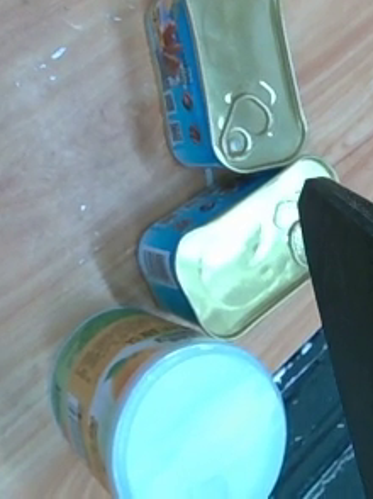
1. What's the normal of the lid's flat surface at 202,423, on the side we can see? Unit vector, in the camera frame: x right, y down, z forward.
[0.44, 0.12, -0.89]
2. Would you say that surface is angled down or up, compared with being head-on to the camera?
down
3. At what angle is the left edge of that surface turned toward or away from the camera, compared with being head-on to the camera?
29° toward
